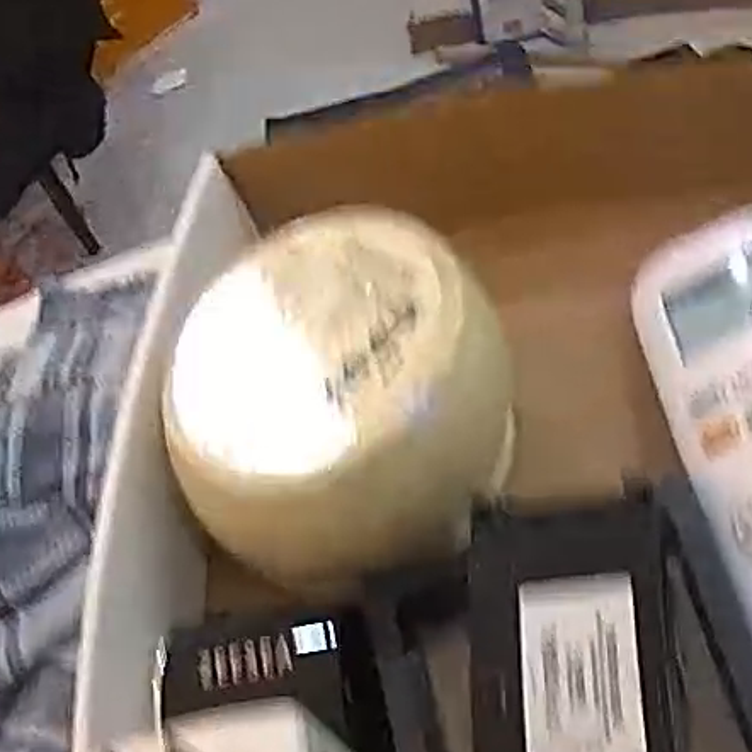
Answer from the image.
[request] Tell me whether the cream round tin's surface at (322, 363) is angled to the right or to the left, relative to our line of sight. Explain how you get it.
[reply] Normal (right, down, forward): x=-0.30, y=-0.58, z=-0.76
Result: To the left.
